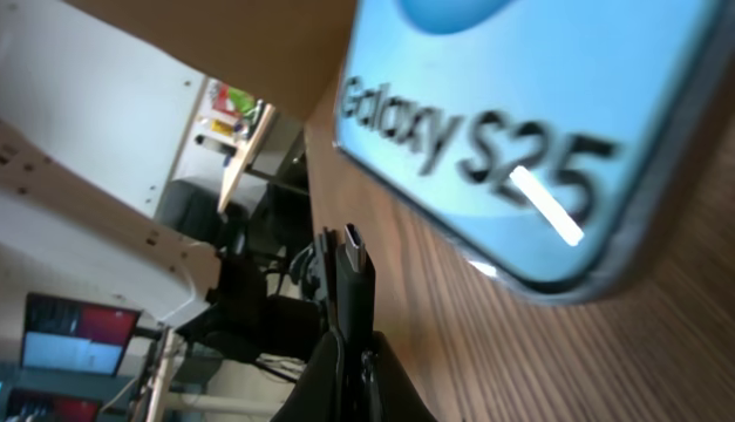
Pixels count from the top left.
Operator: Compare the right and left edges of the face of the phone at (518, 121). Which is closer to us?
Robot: right
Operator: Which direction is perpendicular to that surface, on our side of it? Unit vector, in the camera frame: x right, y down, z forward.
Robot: x=-0.88, y=-0.07, z=-0.46
